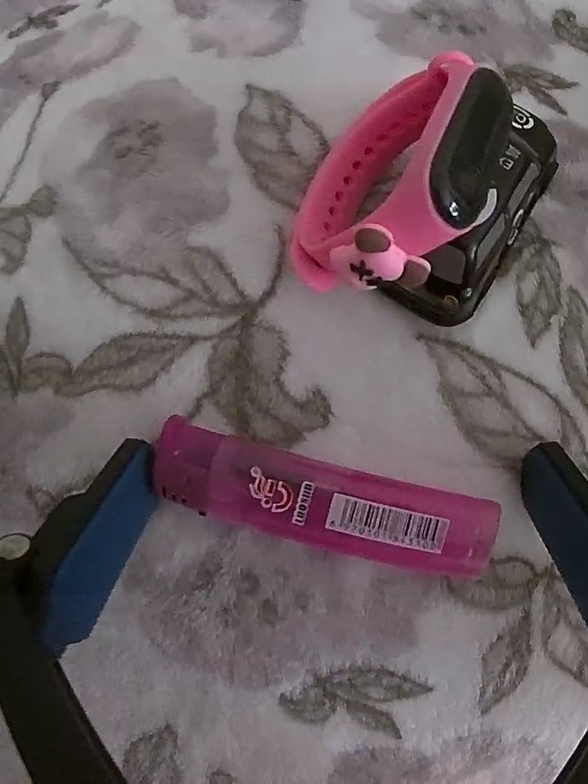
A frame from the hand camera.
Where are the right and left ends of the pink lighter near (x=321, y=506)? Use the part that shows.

(x=493, y=545) and (x=153, y=450)

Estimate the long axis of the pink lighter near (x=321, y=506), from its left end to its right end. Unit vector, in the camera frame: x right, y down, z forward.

(0.95, 0.27, -0.13)

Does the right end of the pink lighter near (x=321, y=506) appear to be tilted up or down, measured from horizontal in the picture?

Down.

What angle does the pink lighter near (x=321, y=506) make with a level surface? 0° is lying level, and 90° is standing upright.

0°.

